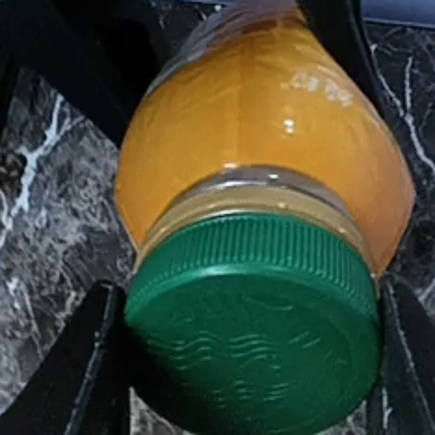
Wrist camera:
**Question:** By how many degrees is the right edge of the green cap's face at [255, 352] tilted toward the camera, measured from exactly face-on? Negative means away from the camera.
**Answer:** 6

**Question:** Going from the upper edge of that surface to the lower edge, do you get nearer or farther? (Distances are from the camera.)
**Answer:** Farther.

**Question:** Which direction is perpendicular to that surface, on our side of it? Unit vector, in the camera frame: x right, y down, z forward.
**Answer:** (-0.14, 0.48, -0.87)

